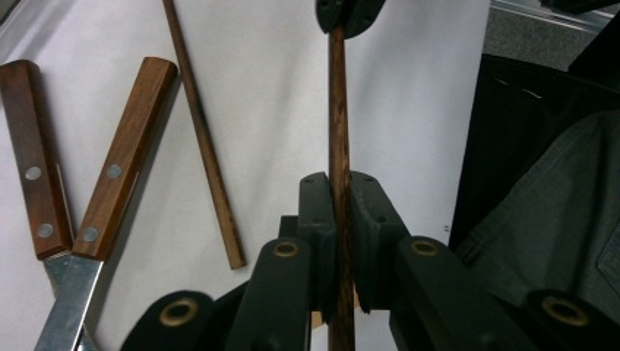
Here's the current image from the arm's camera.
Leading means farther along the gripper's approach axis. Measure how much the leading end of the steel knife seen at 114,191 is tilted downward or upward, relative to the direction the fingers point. upward by 56 deg
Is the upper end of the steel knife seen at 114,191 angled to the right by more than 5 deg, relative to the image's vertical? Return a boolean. true
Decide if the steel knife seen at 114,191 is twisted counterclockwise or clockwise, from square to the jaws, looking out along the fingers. clockwise
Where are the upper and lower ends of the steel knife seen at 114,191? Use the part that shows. 163,59 and 54,350
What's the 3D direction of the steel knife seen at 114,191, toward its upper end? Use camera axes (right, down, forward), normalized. (0.19, -0.94, 0.27)
